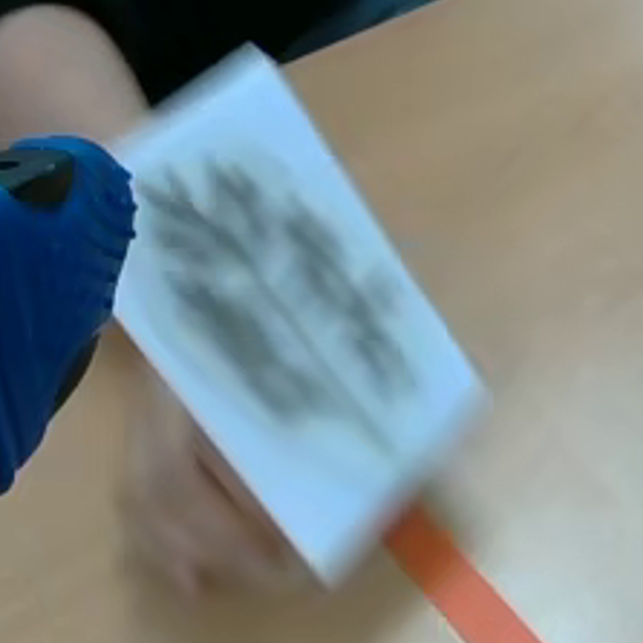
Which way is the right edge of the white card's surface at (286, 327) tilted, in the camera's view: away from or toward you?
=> away
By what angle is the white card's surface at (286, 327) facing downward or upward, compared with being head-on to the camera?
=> 2 deg up
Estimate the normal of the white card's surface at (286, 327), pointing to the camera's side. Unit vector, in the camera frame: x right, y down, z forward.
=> x=0.52, y=-0.04, z=-0.86
